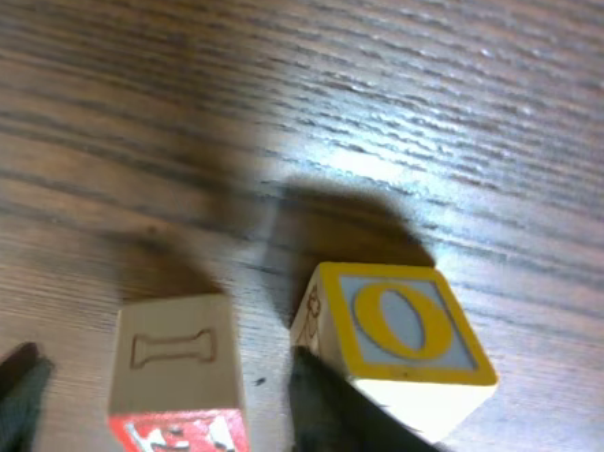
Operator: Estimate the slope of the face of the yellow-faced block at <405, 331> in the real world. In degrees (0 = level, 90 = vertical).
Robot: 86°
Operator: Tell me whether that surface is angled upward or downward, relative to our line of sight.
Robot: up
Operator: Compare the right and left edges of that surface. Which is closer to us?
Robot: left
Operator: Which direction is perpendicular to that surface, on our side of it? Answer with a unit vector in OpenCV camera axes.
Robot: x=0.24, y=-0.69, z=-0.69
